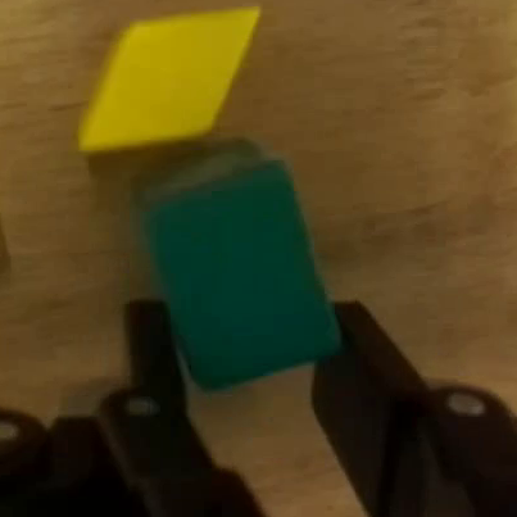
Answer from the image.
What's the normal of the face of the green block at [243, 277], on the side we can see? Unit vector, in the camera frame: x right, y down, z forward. [0.18, 0.15, -0.97]
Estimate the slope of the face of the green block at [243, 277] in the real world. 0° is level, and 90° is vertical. 6°.
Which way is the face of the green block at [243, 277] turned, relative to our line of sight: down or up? Down.
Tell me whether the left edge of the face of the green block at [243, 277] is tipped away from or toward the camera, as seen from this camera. Toward.
